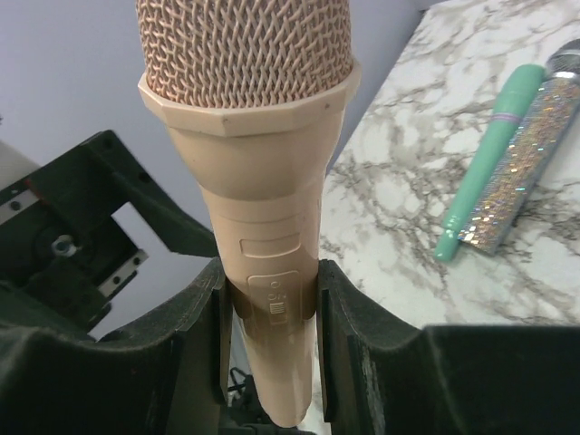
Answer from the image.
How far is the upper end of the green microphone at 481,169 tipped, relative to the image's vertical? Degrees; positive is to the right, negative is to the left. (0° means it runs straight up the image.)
26
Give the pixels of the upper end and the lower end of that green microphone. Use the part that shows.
533,64 and 436,259
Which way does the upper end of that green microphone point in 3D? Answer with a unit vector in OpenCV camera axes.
x=0.42, y=-0.90, z=-0.07
